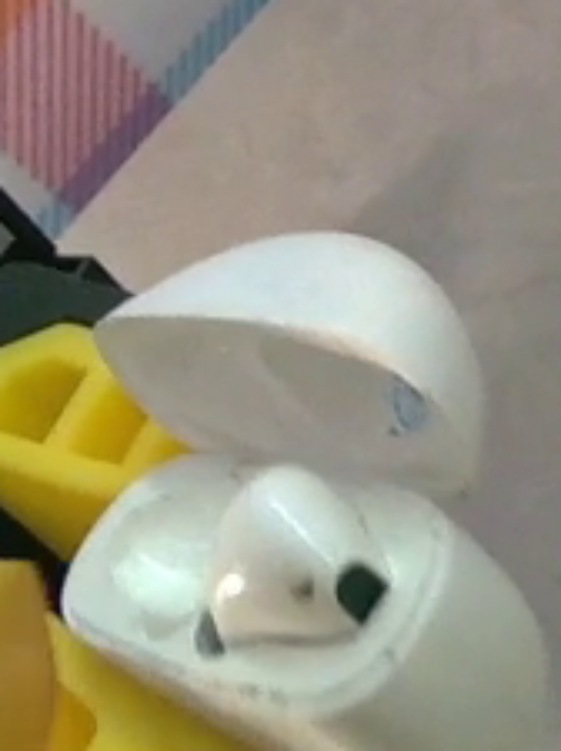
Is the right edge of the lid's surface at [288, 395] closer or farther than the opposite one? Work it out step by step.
Normal (right, down, forward): [-0.59, 0.66, -0.46]
Result: Closer.
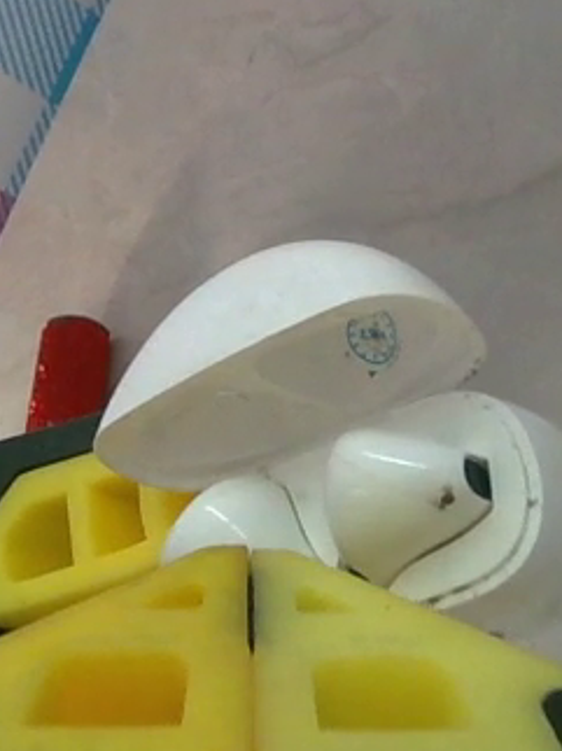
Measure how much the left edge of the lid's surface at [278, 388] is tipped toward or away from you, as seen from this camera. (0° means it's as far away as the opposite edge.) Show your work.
Normal (right, down, forward): [0.01, 0.77, -0.63]
Result: 1 deg toward me.
